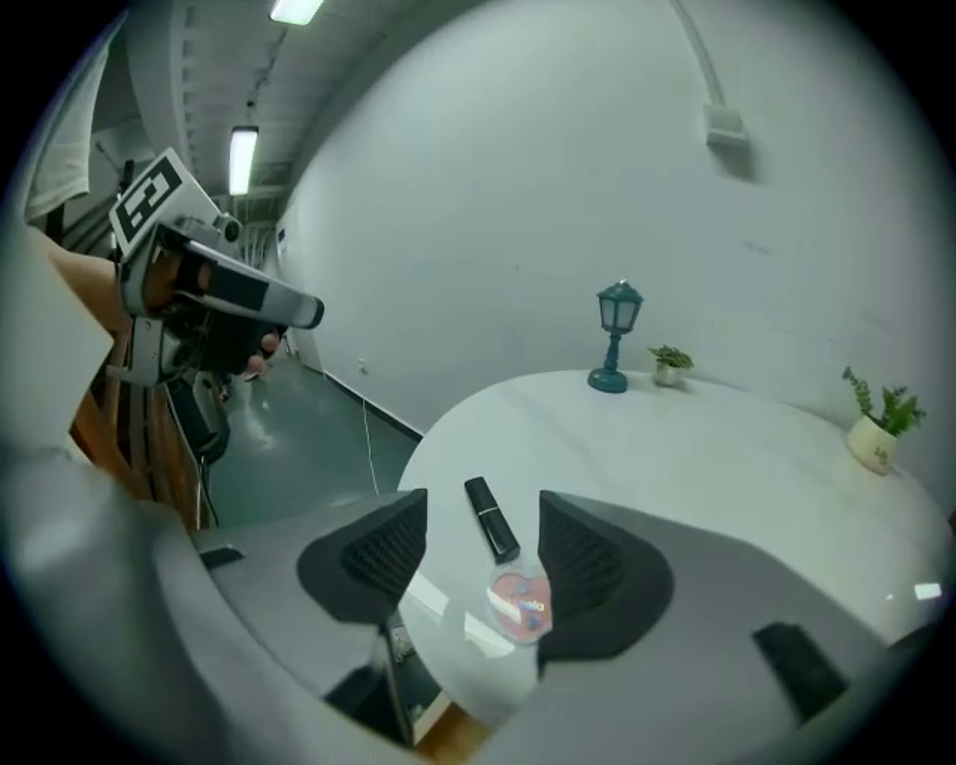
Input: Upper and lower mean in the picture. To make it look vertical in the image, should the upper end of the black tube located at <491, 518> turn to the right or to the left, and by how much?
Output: turn it to the right by 26 deg
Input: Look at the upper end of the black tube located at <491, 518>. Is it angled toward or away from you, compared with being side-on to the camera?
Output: away from me
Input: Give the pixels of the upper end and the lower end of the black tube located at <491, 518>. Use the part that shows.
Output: <471, 478> and <512, 560>
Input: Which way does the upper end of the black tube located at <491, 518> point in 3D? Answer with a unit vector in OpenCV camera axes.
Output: (-0.35, -0.38, 0.86)
